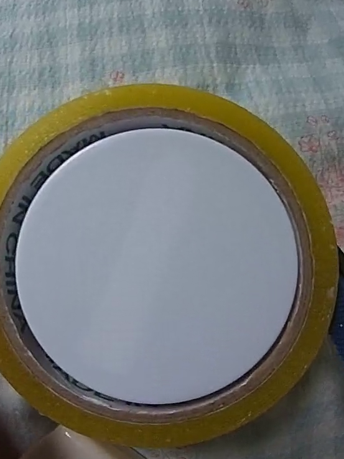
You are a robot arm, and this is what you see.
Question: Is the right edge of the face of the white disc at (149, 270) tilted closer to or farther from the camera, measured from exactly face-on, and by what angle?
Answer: 2 degrees farther.

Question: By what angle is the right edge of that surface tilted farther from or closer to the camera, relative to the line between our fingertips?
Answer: 1 degree farther.

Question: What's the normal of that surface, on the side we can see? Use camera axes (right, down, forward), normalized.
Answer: [0.09, -0.07, -0.99]

